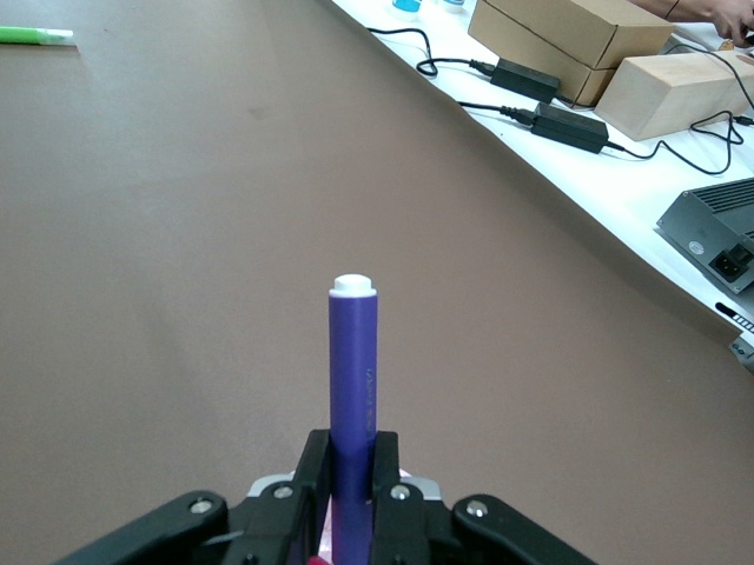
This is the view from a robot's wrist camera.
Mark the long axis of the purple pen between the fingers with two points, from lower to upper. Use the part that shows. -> (351, 564) and (354, 274)
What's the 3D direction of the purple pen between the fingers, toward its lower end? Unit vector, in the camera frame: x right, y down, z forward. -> x=-0.02, y=0.99, z=0.12
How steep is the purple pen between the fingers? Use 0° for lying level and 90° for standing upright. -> 48 deg
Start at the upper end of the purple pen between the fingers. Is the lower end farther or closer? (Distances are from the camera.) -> farther
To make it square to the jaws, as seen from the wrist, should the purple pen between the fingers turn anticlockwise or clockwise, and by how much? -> turn it anticlockwise by 2 deg
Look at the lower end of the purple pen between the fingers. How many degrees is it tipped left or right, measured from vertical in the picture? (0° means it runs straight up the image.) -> left by 1 deg
